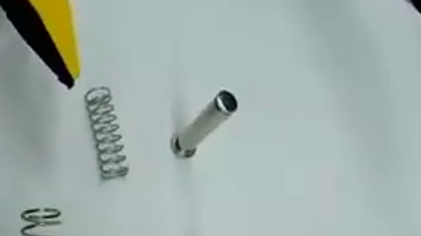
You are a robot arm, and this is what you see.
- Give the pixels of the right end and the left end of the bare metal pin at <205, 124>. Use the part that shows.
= <233, 95> and <175, 152>
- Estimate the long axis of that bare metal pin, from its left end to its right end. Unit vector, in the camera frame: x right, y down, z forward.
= x=0.44, y=-0.42, z=-0.79
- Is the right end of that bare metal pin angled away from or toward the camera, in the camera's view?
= Toward.
